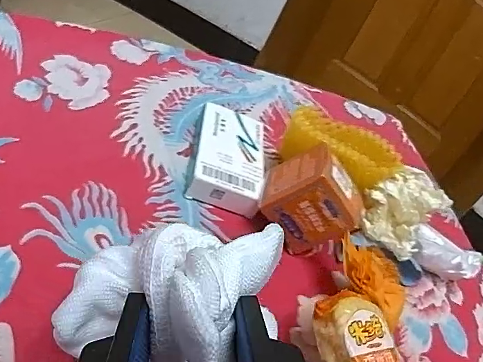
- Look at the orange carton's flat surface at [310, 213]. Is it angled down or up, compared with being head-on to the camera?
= Down
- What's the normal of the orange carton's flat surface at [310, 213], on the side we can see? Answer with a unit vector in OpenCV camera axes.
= [-0.19, 0.53, -0.83]
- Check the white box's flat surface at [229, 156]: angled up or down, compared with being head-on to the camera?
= Up
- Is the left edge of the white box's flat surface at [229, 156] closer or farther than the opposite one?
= Closer
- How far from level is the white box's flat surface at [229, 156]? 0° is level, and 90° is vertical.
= 1 degree
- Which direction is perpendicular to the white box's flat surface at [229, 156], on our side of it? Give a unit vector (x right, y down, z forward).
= [0.42, -0.65, -0.63]
